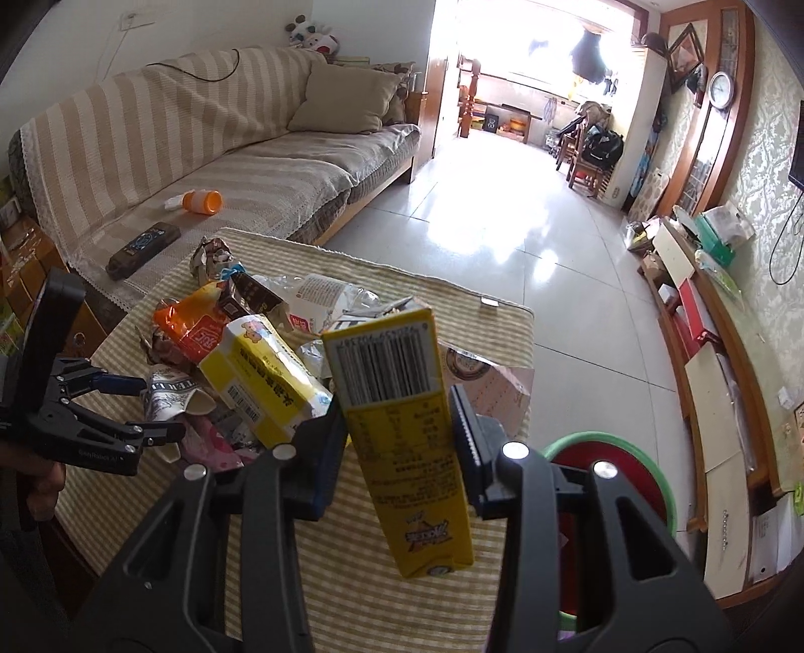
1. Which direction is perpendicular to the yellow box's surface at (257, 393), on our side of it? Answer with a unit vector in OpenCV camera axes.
x=-0.03, y=-0.17, z=-0.98
